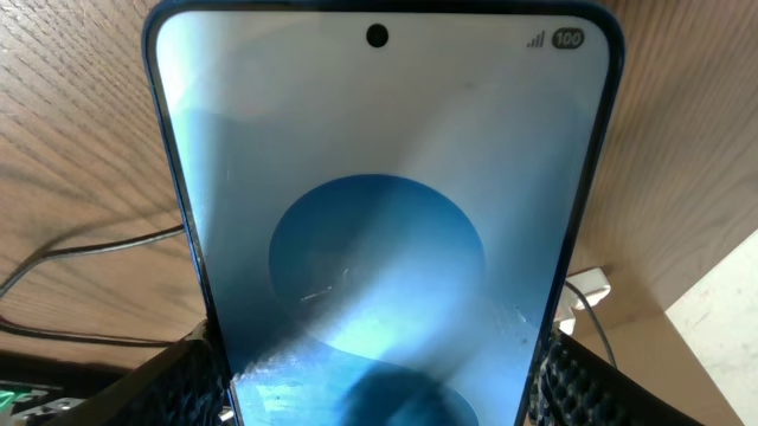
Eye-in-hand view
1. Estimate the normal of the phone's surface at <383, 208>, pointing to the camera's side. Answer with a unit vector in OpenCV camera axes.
(-0.03, 0.43, -0.90)
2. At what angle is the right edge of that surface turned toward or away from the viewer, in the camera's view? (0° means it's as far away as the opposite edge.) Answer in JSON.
{"direction": "toward", "degrees": 1}
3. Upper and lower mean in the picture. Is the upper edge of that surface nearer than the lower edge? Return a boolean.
true
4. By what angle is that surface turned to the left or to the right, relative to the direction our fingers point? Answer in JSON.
{"direction": "left", "degrees": 1}
